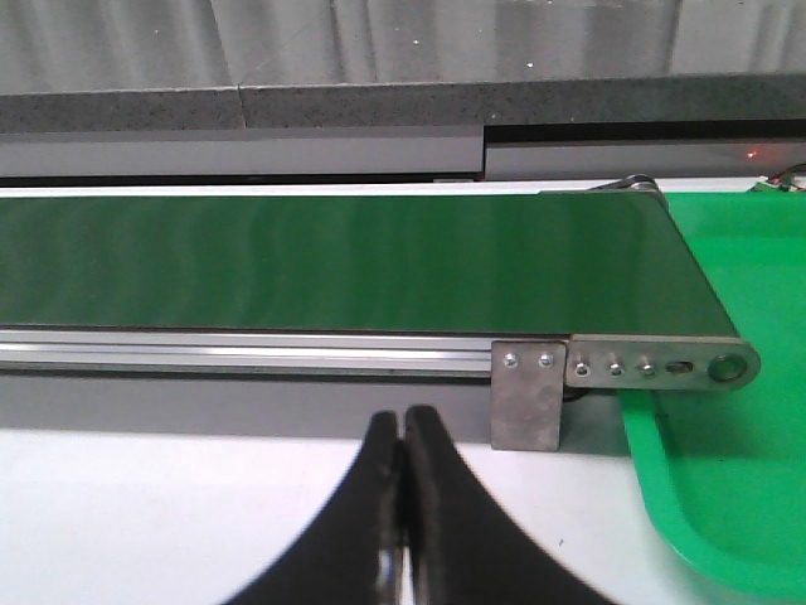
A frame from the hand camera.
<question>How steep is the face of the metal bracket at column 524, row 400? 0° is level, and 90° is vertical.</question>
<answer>89°</answer>
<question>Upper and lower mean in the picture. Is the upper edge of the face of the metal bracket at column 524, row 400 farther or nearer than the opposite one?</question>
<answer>Nearer</answer>
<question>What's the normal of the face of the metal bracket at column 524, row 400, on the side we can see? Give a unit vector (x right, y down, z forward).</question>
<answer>[-0.17, 0.56, -0.81]</answer>
